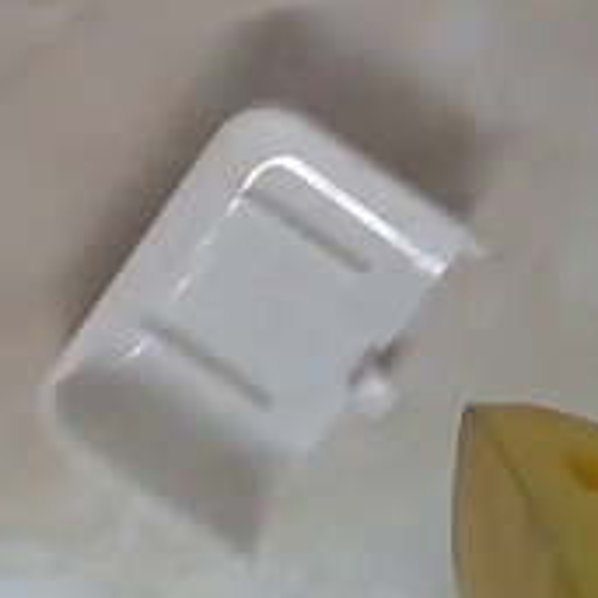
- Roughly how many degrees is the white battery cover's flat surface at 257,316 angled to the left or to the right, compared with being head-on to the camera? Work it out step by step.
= Normal (right, down, forward): x=-0.01, y=0.34, z=-0.94
Result: left by 3 deg
